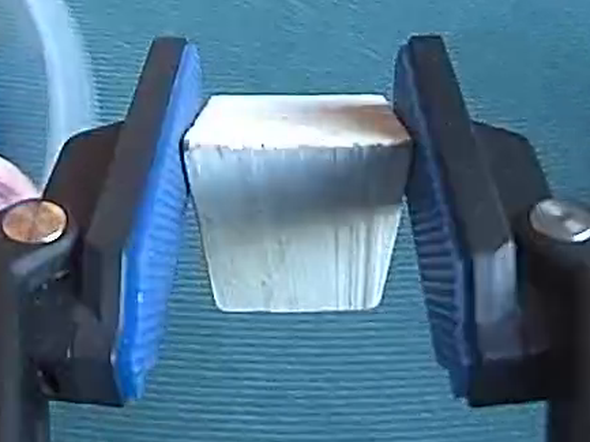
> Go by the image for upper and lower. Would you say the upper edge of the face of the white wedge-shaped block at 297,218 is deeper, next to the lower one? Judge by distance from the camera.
No
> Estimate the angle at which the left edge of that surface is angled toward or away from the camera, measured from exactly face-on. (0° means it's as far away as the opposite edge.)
Away by 4°
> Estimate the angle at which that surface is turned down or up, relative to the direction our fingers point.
Down by 9°
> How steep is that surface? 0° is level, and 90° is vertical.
78°
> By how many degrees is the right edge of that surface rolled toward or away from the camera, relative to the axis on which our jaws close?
Toward by 3°
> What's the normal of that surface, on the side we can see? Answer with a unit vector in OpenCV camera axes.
(-0.05, 0.77, -0.64)
